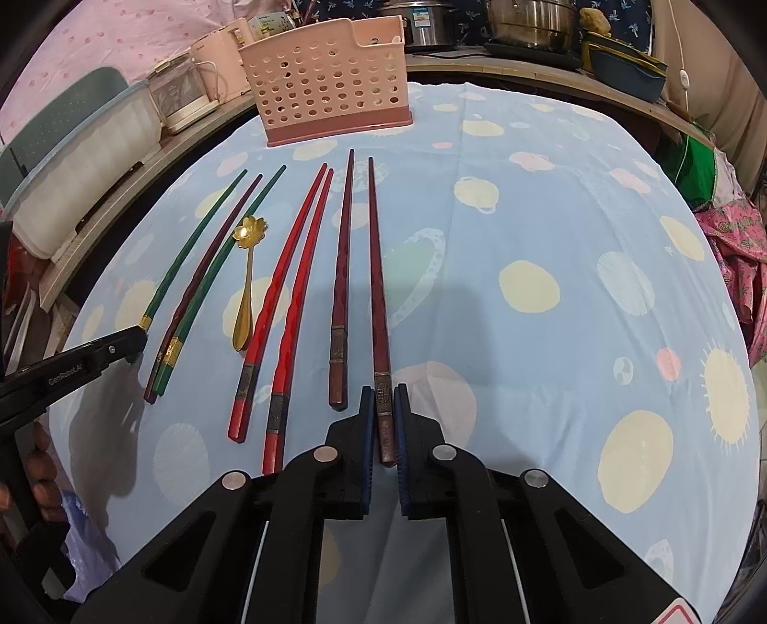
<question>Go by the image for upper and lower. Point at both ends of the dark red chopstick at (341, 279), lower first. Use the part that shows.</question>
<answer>(337, 410) and (352, 149)</answer>
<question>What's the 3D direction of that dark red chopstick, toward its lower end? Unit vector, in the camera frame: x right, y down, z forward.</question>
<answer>[0.05, 0.82, -0.58]</answer>
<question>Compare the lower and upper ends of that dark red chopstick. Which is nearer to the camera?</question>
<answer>the lower end</answer>
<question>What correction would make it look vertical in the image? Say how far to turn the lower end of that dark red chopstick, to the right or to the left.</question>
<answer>turn it 3 deg to the right</answer>
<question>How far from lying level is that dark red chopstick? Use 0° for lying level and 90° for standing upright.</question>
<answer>0 deg</answer>
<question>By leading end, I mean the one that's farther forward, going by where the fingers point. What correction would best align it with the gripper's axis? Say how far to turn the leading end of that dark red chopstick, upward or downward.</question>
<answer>turn it 42 deg downward</answer>
